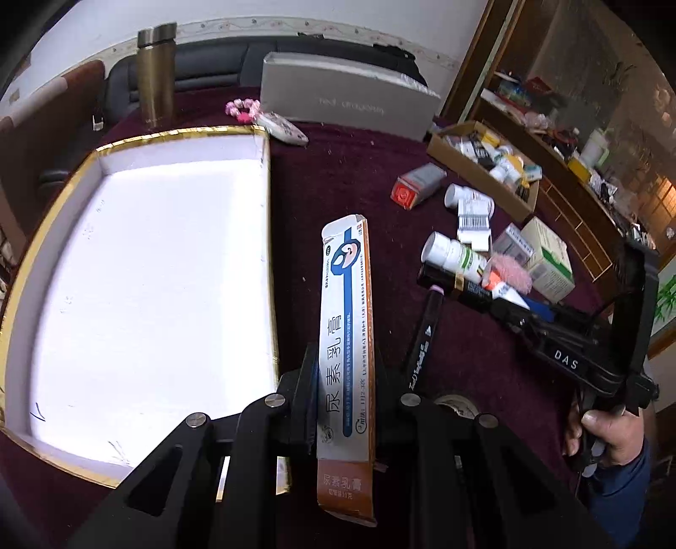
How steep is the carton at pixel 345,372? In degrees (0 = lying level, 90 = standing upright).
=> 2°.
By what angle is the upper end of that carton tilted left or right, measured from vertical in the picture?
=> Right by 1°.
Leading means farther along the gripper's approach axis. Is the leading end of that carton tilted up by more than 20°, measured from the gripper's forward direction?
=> Yep.
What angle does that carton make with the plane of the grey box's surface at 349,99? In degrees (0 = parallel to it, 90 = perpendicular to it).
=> 78°.
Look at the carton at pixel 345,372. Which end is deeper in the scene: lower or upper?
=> The upper end.
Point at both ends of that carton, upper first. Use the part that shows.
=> 347,215 and 342,526
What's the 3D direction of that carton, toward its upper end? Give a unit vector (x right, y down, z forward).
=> x=0.03, y=-0.78, z=0.62
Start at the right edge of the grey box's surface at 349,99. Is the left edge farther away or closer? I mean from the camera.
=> Closer.
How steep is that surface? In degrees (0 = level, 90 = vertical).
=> 90°.
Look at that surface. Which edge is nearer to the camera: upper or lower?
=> The upper edge.
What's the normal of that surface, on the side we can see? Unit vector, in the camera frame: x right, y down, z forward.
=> x=0.17, y=0.82, z=-0.54
